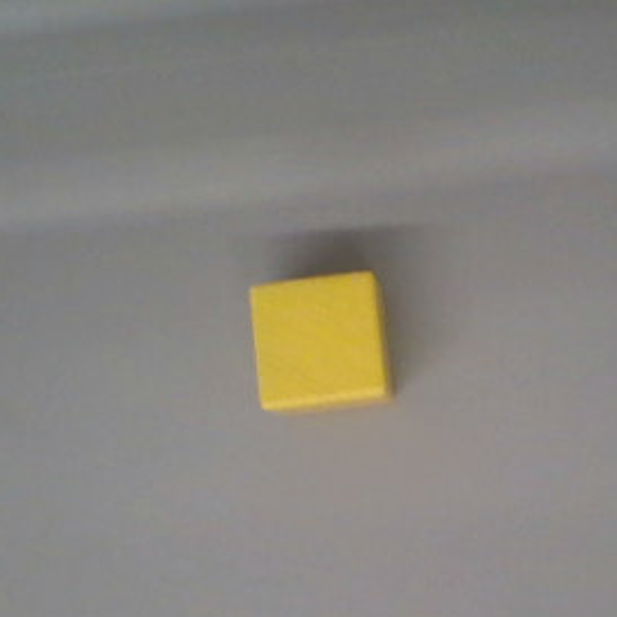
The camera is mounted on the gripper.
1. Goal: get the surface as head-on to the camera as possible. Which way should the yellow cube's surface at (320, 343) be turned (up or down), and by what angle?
Turn it down by 6°.
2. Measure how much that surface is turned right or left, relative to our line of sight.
Left by 6°.
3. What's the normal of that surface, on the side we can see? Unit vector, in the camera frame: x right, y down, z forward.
(-0.12, -0.13, -0.98)
